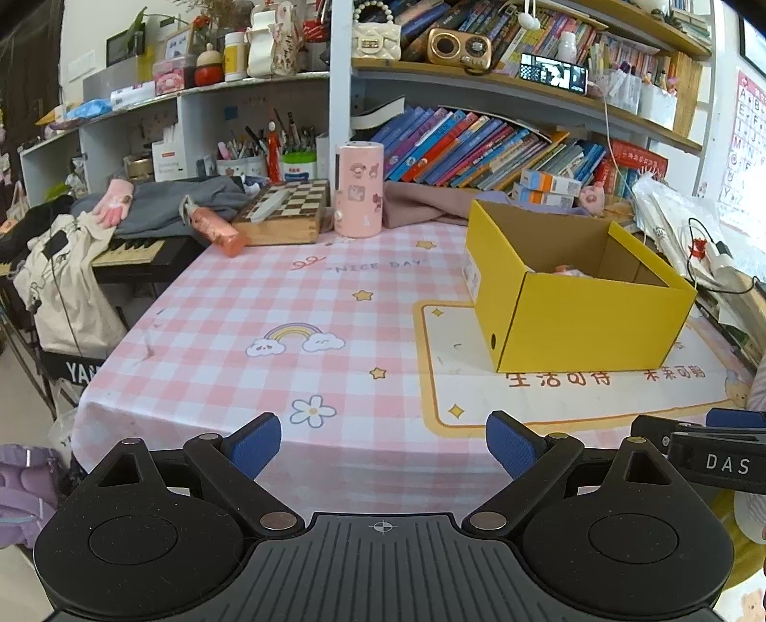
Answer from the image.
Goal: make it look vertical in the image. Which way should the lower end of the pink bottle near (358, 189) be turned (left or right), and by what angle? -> Turn it right by 1 deg
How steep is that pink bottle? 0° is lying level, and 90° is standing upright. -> 89 deg
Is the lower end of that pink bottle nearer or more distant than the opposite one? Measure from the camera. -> More distant
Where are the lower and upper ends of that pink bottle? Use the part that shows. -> (357, 238) and (358, 141)
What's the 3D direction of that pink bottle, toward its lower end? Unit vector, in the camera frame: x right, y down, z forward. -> [-0.03, 0.83, 0.55]
